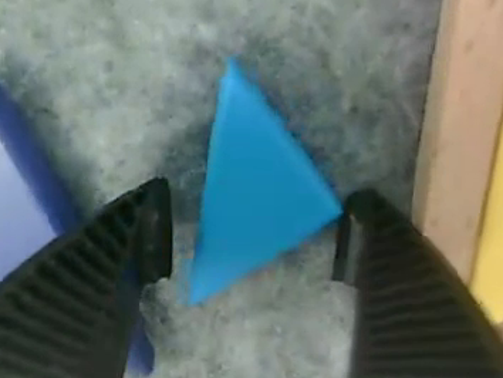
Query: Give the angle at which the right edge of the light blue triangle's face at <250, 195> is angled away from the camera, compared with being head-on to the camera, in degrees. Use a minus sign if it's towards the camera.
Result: -3
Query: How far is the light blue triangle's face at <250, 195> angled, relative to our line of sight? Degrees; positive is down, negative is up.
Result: 24
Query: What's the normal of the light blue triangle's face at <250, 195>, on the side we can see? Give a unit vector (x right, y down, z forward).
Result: (-0.05, 0.40, -0.92)
